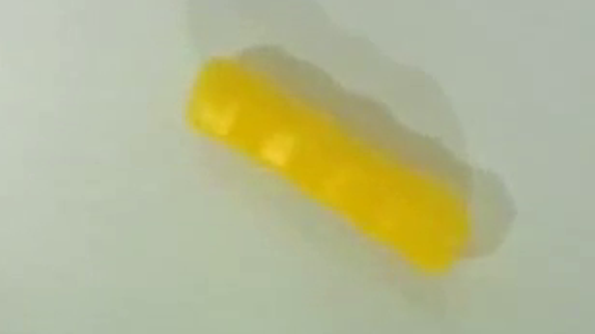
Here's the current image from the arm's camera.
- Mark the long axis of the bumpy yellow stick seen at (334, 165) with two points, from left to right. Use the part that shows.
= (198, 76) and (464, 249)
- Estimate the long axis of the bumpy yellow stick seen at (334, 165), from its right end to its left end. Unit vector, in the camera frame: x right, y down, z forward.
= (-0.85, -0.52, 0.09)
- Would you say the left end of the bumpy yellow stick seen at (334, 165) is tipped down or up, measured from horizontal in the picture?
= up
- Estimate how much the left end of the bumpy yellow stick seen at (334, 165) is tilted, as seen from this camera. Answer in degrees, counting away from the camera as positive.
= 4
